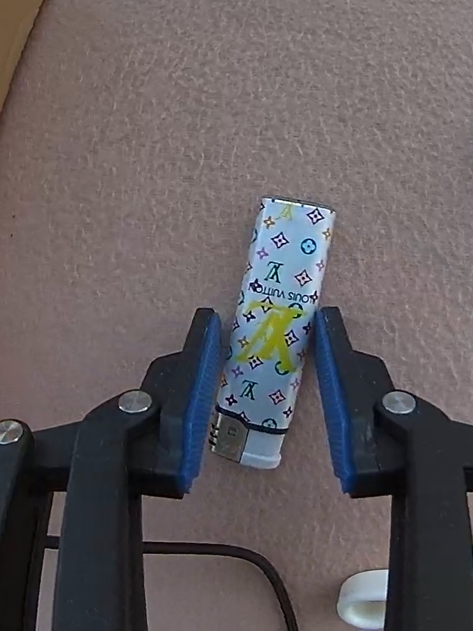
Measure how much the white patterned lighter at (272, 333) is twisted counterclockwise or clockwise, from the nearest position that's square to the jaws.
Clockwise by 16 degrees.
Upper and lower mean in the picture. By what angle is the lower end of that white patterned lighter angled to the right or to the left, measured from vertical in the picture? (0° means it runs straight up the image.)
To the left by 15 degrees.
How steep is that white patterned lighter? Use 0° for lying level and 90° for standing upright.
3 degrees.
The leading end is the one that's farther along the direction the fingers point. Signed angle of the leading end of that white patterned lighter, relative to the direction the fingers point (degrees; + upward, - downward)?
65
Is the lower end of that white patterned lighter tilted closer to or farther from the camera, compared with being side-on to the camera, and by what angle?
Farther from the camera by 7 degrees.
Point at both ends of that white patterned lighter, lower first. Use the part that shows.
(236, 463) and (306, 202)
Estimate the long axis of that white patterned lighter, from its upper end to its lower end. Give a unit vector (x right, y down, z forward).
x=-0.26, y=0.96, z=0.09
